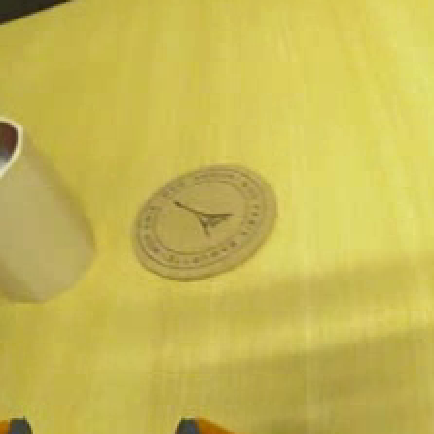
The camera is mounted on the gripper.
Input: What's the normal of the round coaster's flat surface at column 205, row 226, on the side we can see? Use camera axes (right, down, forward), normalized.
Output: [-0.31, -0.64, -0.70]
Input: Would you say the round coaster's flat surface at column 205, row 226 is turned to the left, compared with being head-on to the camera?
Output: Yes
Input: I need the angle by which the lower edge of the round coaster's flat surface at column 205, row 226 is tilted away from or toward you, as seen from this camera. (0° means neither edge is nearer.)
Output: Toward by 42 degrees
